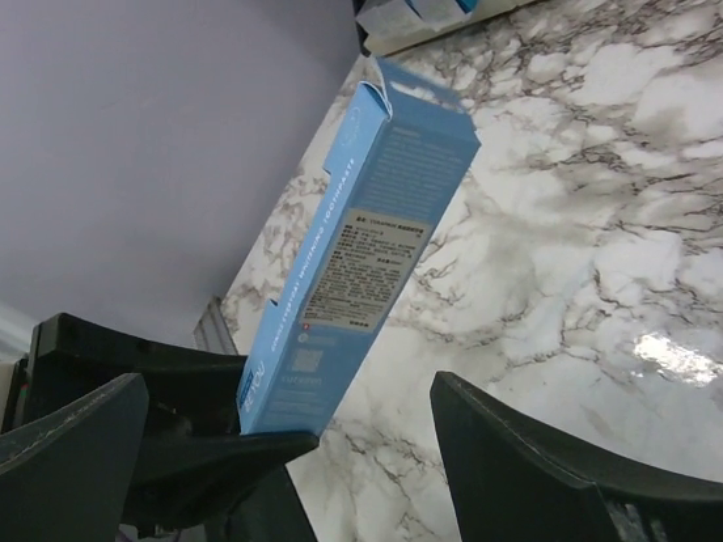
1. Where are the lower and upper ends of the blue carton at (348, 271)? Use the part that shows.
(262, 442) and (441, 86)
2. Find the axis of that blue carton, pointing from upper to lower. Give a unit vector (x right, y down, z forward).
(-0.41, 0.79, 0.46)
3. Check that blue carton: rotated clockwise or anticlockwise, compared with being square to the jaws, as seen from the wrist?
Clockwise
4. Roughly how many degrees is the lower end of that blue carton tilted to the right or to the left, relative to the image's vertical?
27 deg left
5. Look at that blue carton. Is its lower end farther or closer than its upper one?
Farther
